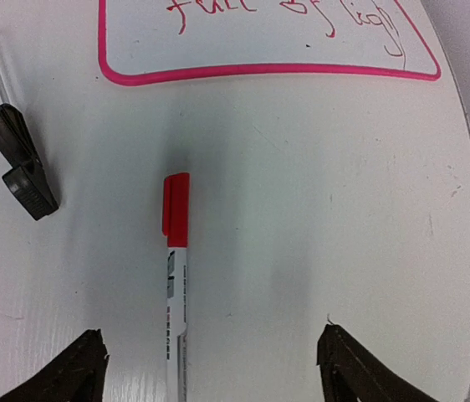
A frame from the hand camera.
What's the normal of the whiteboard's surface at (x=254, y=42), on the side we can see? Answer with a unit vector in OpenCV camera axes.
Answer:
x=0.21, y=-0.23, z=-0.95
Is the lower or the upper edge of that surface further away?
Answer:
the upper edge
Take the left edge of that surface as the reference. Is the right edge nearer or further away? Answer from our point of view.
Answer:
further away
